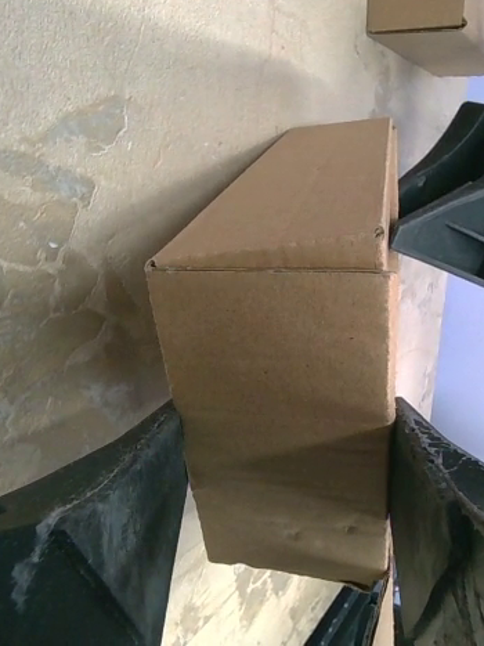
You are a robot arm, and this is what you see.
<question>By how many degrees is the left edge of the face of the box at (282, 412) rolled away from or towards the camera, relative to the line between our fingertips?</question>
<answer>away from the camera by 10 degrees</answer>
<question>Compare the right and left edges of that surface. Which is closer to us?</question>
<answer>the right edge</answer>
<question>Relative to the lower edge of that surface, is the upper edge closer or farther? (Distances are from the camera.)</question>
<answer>closer</answer>
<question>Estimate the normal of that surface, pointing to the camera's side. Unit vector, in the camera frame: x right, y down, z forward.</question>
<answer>(-0.29, 0.43, -0.86)</answer>
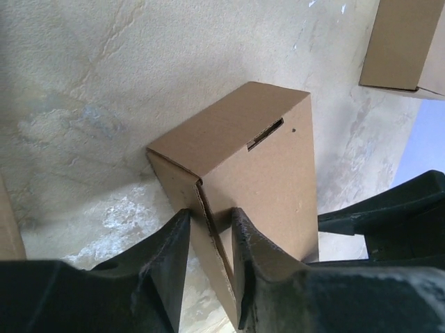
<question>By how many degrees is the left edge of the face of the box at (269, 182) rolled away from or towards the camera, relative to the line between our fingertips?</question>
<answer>towards the camera by 41 degrees</answer>
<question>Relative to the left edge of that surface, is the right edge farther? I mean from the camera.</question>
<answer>yep</answer>
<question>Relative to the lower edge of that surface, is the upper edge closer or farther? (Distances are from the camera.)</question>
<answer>closer</answer>
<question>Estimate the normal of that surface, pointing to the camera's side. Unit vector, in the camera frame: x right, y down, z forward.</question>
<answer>(0.66, 0.31, -0.69)</answer>
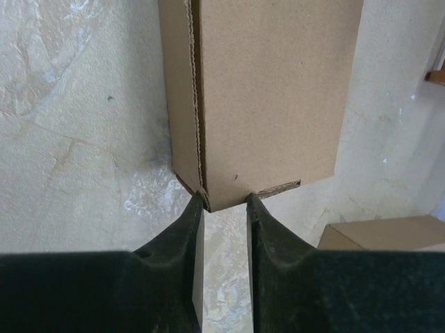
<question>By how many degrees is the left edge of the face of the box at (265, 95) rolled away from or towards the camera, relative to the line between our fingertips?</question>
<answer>towards the camera by 31 degrees</answer>
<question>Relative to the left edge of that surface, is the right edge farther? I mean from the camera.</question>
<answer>yep</answer>
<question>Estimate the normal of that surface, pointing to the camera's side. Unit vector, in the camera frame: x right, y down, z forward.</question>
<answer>(0.49, 0.33, -0.80)</answer>
